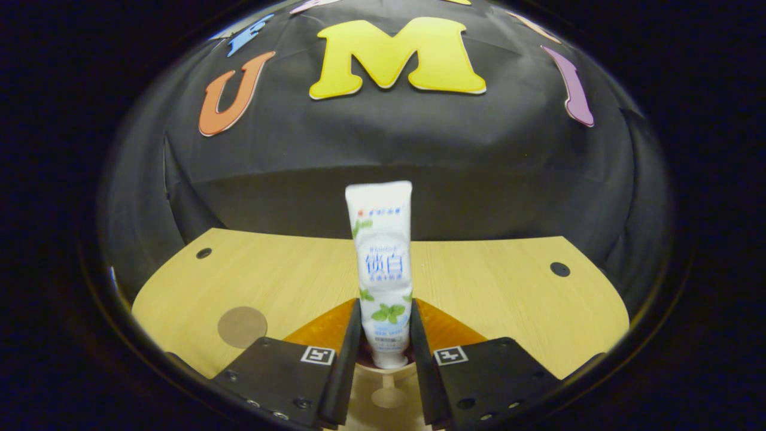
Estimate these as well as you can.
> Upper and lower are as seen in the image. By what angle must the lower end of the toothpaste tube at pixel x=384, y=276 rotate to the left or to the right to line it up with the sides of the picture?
turn it left by 3°
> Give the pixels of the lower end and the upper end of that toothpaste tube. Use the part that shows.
x=390, y=369 and x=379, y=181
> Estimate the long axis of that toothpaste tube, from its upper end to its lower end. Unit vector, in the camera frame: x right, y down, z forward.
x=0.04, y=1.00, z=-0.03
